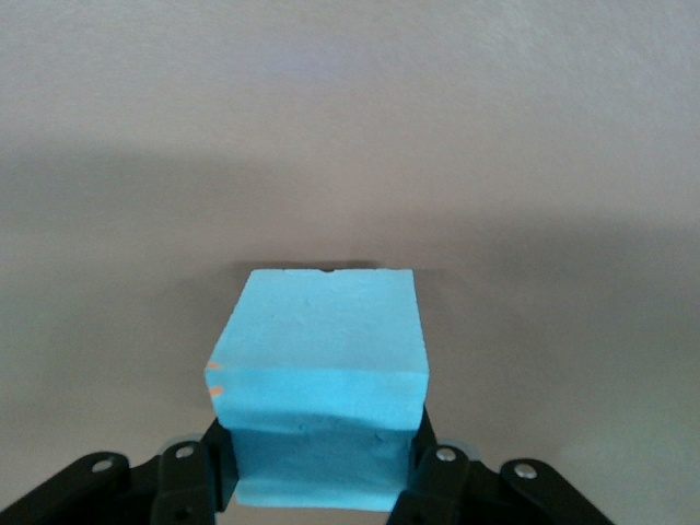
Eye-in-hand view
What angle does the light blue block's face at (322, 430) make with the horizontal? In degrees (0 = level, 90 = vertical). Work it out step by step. Normal (right, down, forward): x=-0.03, y=0.45, z=-0.89
Up: x=0.00, y=0.35, z=-0.94
Result: 7°.
